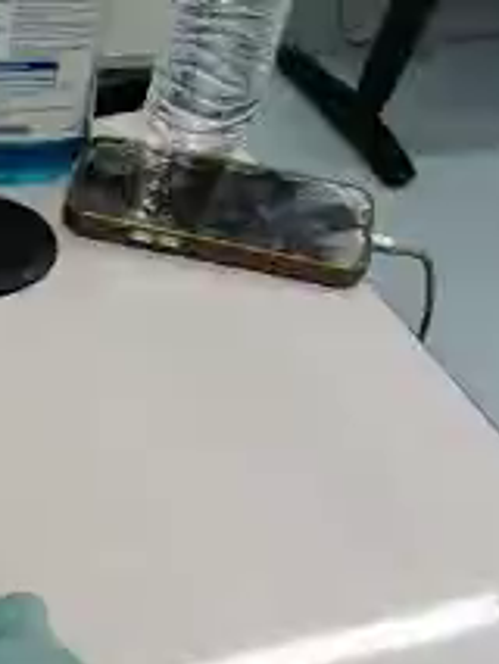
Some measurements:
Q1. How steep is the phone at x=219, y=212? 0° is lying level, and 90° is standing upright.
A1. 0°

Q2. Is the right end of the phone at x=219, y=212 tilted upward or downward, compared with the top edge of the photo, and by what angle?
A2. Down by 13°

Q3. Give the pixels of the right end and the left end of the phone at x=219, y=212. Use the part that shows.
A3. x=376, y=248 and x=71, y=179

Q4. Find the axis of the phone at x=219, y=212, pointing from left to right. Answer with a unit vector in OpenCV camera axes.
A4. [0.94, 0.31, 0.12]

